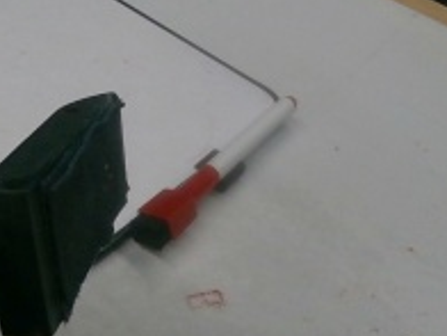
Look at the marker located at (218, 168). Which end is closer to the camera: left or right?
the left end
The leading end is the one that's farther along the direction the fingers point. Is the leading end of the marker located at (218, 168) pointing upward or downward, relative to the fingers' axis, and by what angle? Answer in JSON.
{"direction": "up", "degrees": 10}
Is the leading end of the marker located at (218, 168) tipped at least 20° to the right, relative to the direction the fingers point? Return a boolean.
true
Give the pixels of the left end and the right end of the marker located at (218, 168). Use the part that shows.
(138, 241) and (294, 98)
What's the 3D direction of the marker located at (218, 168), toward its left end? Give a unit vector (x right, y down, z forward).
[-0.53, 0.49, -0.69]
